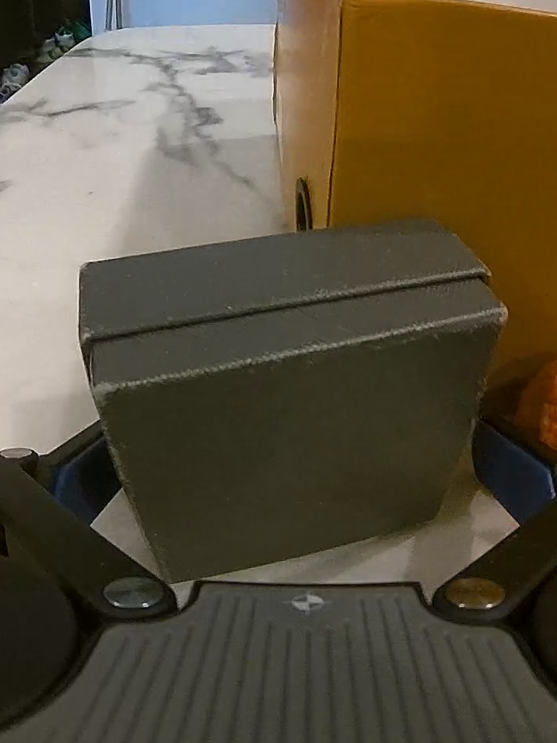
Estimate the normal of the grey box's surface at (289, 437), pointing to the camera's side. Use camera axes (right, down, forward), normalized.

x=0.23, y=0.68, z=-0.70

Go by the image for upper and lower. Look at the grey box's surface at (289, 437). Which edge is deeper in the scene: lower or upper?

lower

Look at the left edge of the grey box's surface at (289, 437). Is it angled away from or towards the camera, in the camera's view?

towards

